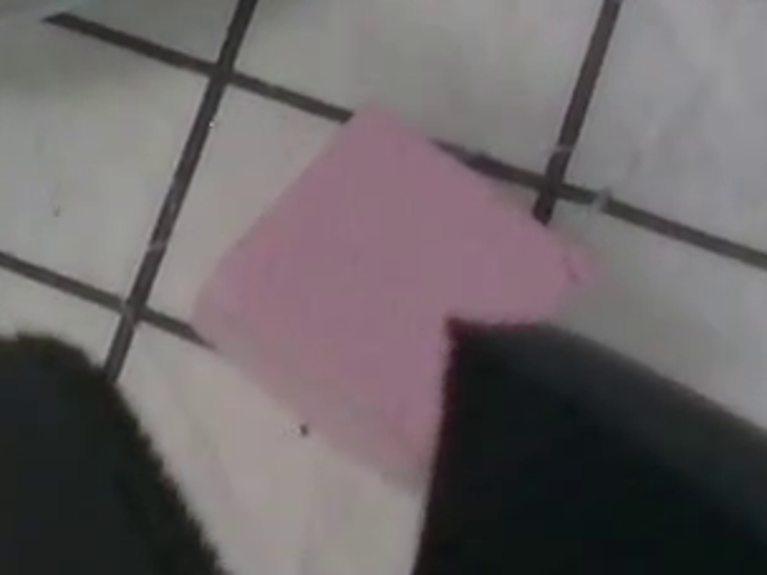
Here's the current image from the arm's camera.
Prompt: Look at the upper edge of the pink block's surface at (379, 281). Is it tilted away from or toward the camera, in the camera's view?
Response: Away from the camera

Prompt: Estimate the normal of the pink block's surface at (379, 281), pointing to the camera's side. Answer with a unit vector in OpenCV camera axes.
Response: [0.13, -0.18, -0.97]

